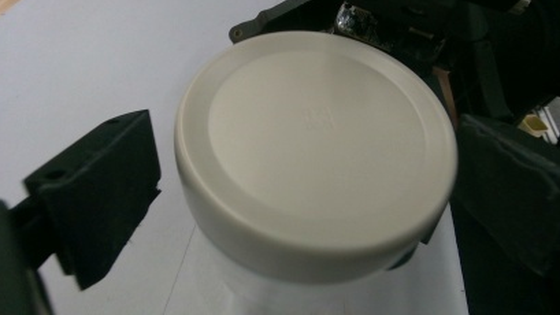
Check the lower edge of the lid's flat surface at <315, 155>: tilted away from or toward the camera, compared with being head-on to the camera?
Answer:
toward
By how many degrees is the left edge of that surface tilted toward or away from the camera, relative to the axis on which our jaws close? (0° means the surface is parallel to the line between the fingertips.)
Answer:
4° toward
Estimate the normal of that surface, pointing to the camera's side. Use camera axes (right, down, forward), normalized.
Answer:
x=0.05, y=-0.52, z=-0.85
